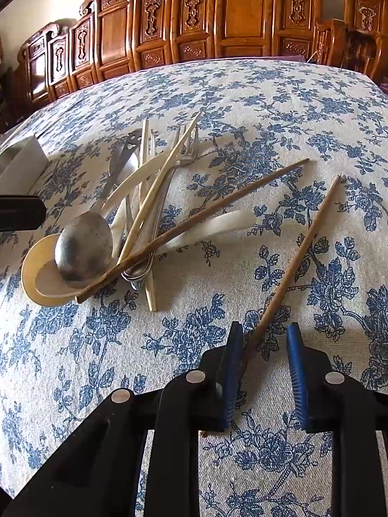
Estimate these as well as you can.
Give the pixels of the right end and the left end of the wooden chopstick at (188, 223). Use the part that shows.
(309, 159) and (76, 301)
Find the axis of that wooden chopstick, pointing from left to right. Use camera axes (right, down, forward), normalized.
x=0.78, y=-0.54, z=0.31
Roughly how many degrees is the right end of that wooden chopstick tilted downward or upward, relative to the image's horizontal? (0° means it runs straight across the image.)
Upward by 32°.
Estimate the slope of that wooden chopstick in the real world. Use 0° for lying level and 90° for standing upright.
8°.
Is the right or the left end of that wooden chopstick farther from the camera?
The right end.
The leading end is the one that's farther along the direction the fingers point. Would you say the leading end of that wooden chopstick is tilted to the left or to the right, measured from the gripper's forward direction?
To the right.
